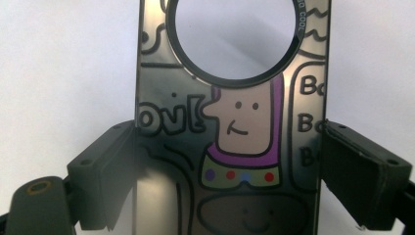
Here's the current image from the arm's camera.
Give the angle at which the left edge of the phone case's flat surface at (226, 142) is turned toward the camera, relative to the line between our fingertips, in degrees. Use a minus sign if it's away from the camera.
-4

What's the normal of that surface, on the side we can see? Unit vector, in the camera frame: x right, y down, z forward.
[-0.06, 0.04, -1.00]

